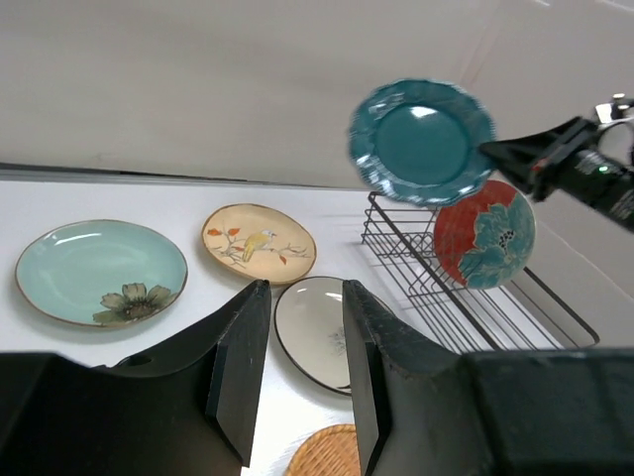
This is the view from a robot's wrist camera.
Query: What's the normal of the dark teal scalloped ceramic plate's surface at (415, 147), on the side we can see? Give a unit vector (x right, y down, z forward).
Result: [-0.01, -0.27, -0.96]
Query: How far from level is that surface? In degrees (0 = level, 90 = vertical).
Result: 42 degrees
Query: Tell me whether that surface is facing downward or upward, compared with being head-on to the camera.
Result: up
